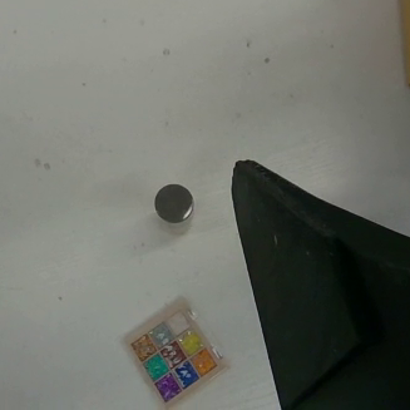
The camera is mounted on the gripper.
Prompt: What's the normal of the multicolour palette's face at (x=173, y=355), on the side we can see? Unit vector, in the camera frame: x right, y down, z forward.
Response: [0.06, -0.16, -0.99]

